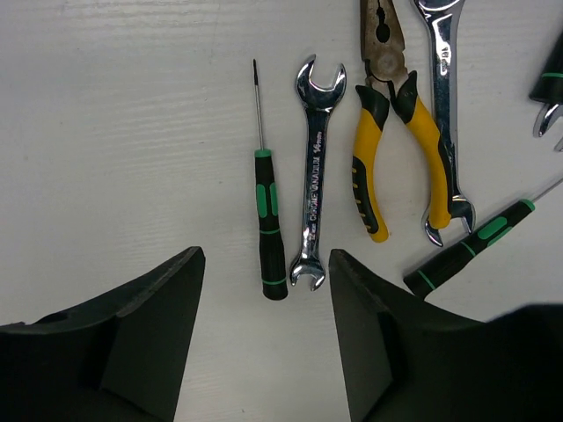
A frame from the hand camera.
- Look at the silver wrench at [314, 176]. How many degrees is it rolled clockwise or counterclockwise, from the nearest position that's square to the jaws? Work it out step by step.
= Ends: upper [321, 55]; lower [306, 290]
Axis, lower to upper (right, down, forward): [0.03, -0.93, -0.36]
Fingers: [0.00, -0.76, 0.65]
Result: 1 deg CW.
